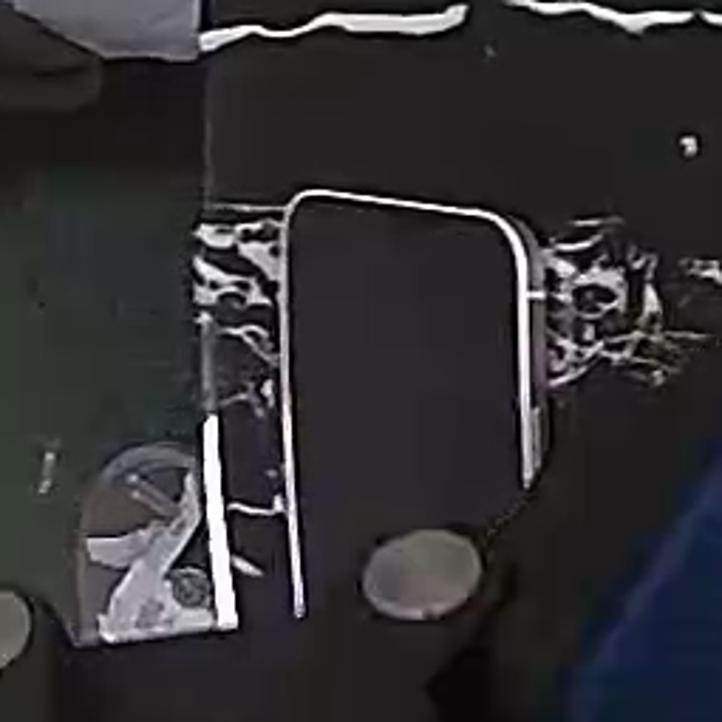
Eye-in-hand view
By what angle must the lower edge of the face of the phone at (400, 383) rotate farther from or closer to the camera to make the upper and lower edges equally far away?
Turn it 6 degrees closer to the camera
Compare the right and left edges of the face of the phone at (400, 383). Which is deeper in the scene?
The left edge
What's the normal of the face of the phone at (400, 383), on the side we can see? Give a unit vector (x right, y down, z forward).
[-0.68, 0.07, -0.73]
